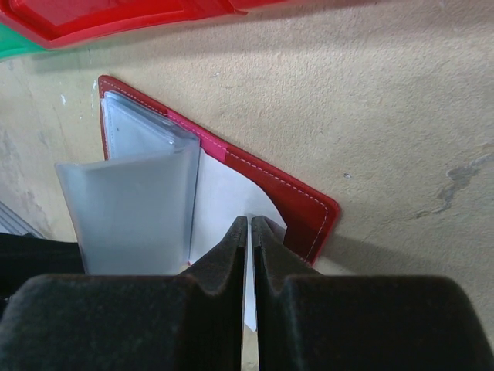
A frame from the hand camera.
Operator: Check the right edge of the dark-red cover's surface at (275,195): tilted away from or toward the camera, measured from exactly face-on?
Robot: Toward
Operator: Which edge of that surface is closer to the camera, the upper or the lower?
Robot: Upper
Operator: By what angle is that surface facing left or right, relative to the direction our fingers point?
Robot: 38° left
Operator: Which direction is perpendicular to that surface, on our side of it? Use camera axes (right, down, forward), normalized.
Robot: x=-0.59, y=0.38, z=-0.71
